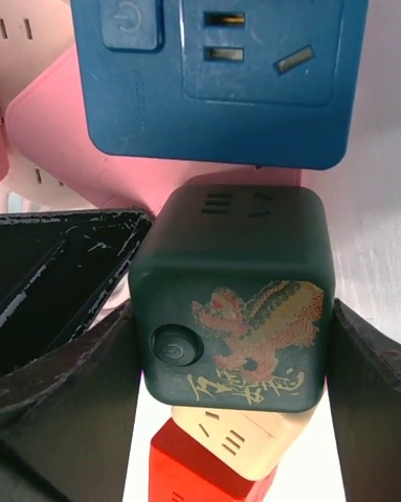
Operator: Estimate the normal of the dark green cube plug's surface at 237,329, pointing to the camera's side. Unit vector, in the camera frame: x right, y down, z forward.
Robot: x=-0.17, y=0.46, z=-0.87
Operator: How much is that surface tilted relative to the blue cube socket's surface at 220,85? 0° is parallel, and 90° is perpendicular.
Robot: 3°.
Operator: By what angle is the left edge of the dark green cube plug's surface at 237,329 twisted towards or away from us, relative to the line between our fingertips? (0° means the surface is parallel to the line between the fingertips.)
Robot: Away from us by 5°.
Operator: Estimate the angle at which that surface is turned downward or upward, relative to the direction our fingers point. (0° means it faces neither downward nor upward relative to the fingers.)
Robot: Upward by 23°.
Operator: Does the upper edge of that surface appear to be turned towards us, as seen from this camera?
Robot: Yep.
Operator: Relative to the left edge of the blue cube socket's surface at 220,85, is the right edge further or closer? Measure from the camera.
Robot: Closer.
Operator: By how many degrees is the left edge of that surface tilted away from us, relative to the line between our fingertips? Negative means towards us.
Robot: 8
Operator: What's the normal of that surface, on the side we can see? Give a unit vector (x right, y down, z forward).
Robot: x=-0.21, y=0.46, z=-0.86
